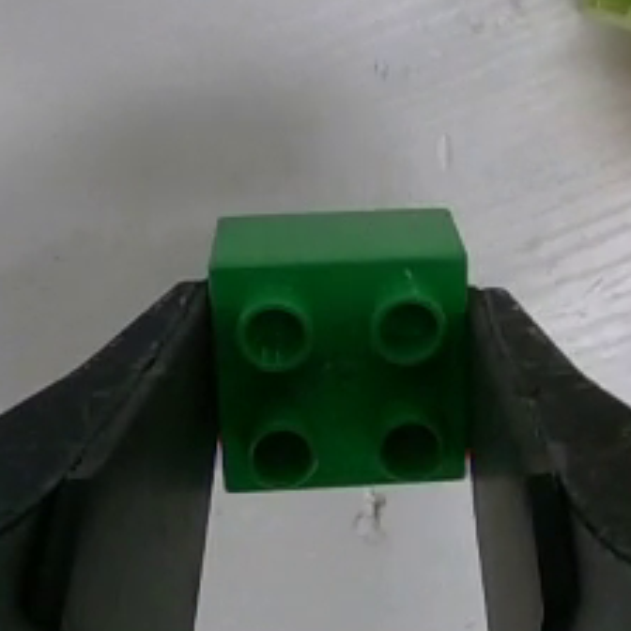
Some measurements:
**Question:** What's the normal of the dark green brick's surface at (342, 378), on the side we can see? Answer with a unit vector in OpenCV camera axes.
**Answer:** (0.02, 0.32, -0.95)

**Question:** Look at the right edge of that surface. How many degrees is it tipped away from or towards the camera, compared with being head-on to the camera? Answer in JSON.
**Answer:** {"direction": "away", "degrees": 3}

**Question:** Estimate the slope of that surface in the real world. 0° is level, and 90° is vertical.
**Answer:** 1°

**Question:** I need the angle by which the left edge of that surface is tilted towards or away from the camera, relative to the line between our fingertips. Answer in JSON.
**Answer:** {"direction": "towards", "degrees": 5}

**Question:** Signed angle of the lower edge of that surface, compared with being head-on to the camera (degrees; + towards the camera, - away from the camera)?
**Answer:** -22

